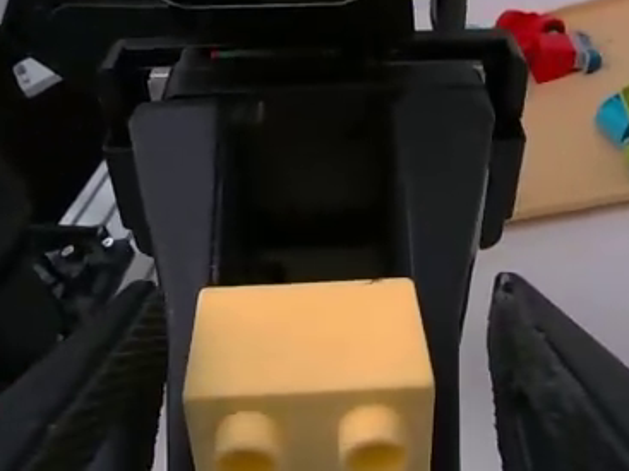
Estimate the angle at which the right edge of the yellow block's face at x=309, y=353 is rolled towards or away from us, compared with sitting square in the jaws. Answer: 2 deg towards
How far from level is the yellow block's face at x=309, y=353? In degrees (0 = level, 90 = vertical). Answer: 20 deg
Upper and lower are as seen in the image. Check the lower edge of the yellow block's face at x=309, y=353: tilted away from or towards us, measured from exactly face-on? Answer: Towards
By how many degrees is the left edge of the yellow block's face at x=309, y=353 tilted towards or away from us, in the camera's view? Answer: 4 deg away
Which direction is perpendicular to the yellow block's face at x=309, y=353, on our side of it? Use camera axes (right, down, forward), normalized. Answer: x=-0.05, y=-0.70, z=-0.71
